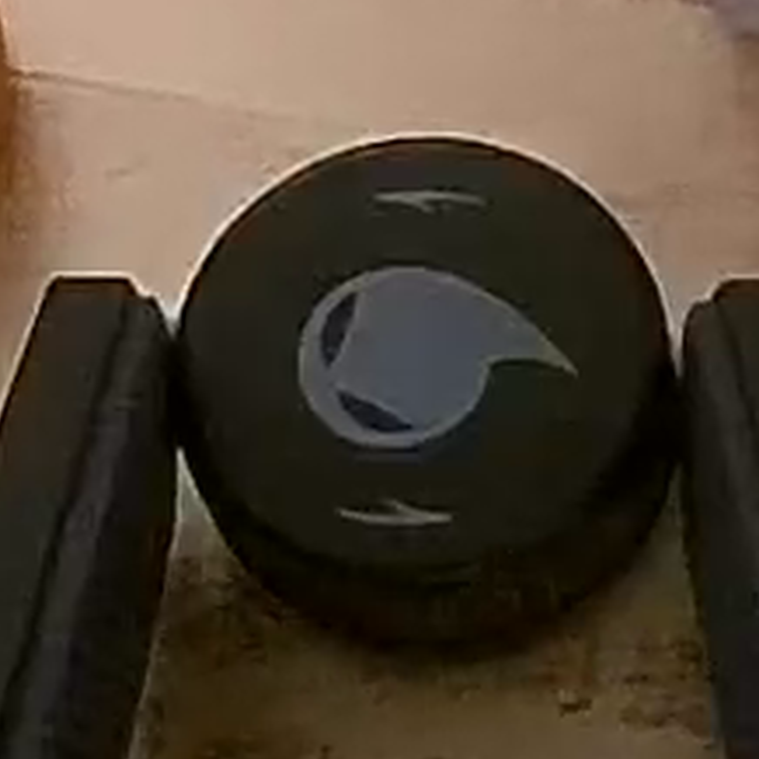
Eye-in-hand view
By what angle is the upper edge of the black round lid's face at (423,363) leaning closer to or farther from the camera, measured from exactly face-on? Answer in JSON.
{"direction": "farther", "degrees": 23}

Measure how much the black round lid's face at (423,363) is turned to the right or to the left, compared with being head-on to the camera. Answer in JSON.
{"direction": "left", "degrees": 4}

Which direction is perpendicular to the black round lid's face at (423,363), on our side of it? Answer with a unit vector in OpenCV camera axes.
[-0.08, -0.38, -0.92]

